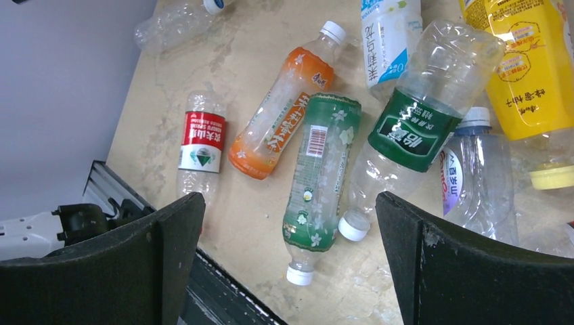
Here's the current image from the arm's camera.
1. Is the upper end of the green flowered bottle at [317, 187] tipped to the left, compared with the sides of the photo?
no
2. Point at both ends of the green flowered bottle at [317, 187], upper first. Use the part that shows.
[335, 94] and [298, 284]
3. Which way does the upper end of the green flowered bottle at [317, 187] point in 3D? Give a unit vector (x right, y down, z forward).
[0.19, -0.98, 0.01]
